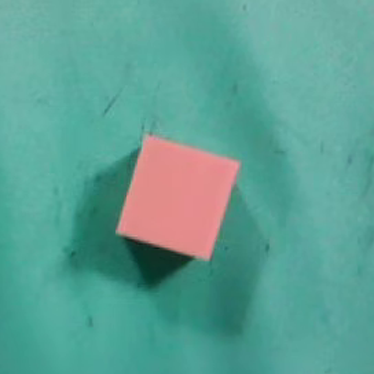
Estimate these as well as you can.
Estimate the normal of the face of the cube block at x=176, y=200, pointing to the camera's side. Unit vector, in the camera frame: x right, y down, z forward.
[0.09, -0.05, -0.99]

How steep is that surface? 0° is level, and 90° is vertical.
2°.

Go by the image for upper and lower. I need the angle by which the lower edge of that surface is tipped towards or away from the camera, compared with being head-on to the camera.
2° towards.

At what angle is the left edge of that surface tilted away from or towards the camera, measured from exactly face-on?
4° towards.

